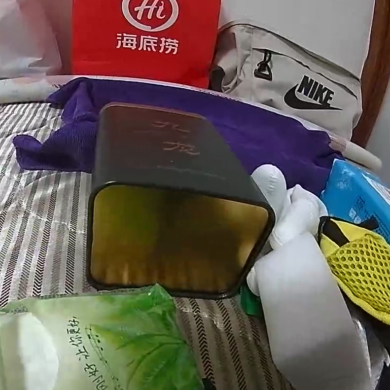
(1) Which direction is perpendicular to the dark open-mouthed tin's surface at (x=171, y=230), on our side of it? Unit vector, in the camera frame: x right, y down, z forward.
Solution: [0.19, 0.54, -0.82]
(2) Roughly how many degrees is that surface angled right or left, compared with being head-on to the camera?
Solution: right by 10°
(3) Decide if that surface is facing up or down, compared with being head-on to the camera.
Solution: down
